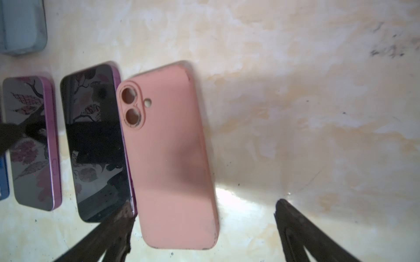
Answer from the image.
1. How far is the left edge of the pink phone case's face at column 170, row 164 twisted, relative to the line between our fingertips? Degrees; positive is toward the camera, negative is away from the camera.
-15
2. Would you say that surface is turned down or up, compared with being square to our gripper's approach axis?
up
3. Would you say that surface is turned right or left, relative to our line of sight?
left
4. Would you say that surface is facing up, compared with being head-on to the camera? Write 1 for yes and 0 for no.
0
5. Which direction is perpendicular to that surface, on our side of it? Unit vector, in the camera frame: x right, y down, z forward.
(-0.21, 0.11, -0.97)
